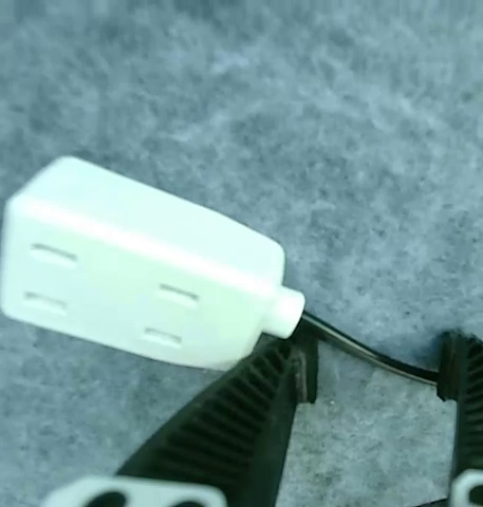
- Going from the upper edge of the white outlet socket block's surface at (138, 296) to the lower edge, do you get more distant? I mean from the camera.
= Yes
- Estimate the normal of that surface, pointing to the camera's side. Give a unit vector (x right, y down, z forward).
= x=-0.14, y=0.55, z=-0.82
